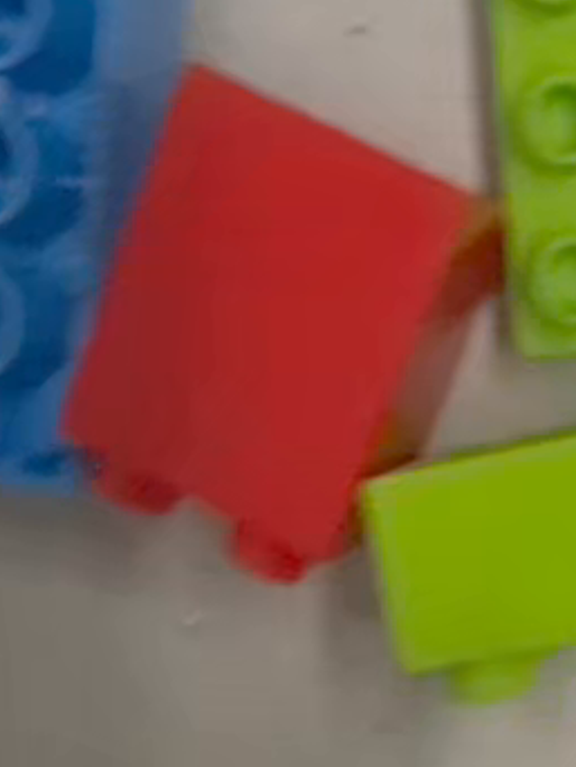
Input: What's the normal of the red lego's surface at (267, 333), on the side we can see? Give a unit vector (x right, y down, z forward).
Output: [-0.31, 0.04, -0.95]
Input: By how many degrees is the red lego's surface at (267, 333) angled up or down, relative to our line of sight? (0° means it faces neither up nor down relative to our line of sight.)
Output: down by 1°
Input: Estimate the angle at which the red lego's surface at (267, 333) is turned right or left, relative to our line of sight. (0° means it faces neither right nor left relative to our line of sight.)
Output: left by 19°
